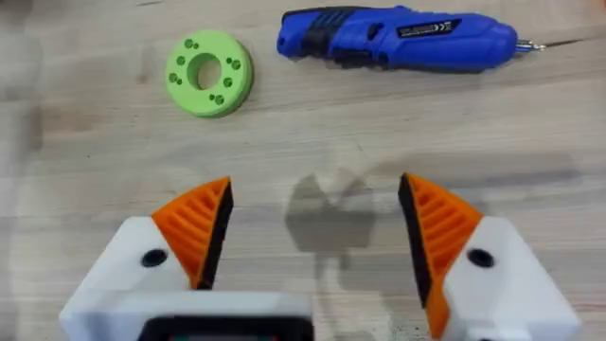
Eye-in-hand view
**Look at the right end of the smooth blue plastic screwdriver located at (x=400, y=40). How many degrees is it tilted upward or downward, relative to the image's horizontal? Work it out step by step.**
Ends: right (x=544, y=49); left (x=277, y=32)
Result: 4 deg downward

